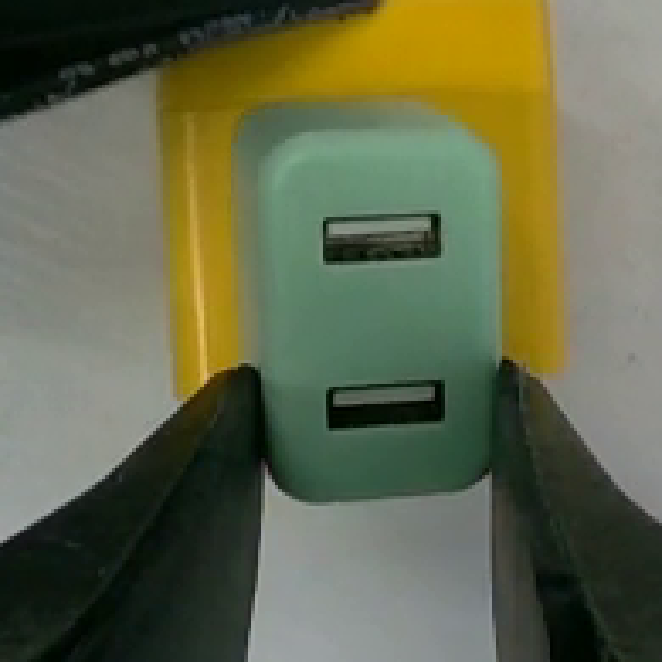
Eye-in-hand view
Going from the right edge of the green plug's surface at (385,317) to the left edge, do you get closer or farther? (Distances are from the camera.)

Closer.

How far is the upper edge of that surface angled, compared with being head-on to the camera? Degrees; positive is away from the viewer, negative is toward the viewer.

-6

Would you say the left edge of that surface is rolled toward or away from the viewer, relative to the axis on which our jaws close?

Toward.

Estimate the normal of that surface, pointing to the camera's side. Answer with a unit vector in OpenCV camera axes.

x=0.17, y=0.11, z=-0.98

